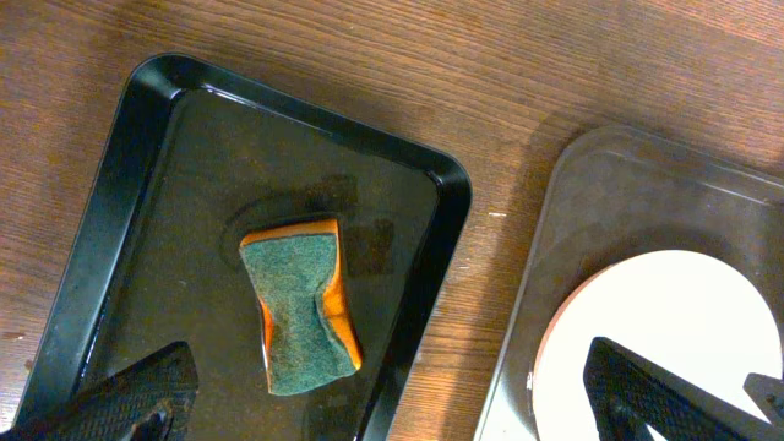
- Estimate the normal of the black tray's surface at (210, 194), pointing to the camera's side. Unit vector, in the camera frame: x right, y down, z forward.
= x=0.15, y=0.06, z=-0.99
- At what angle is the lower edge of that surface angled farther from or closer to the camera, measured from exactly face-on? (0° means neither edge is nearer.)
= 0 deg
